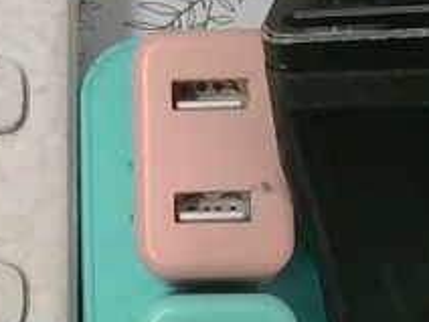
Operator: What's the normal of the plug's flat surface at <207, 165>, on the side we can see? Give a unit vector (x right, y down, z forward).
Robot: (0.06, -0.18, -0.98)
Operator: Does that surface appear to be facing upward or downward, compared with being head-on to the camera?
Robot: Up
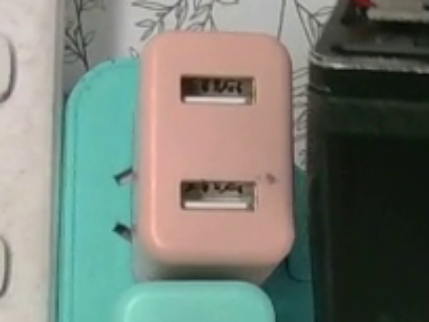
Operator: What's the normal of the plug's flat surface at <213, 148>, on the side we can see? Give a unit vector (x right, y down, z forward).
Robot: (0.09, -0.29, -0.95)
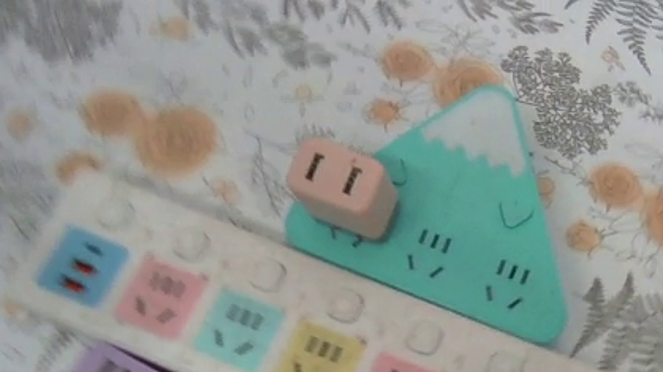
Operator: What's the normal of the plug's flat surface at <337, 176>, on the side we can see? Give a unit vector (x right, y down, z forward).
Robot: (-0.25, -0.40, -0.88)
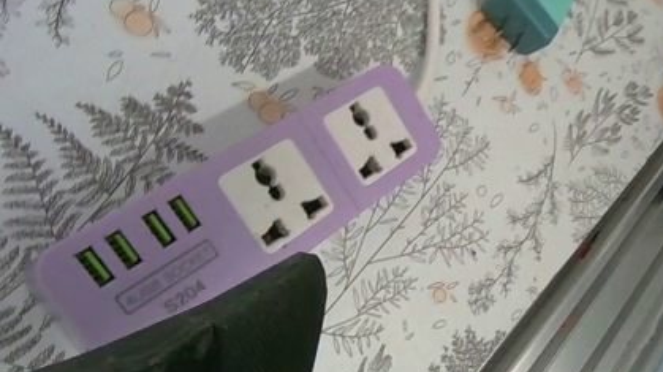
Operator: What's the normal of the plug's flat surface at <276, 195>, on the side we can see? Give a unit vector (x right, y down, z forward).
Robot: (0.42, -0.16, -0.89)
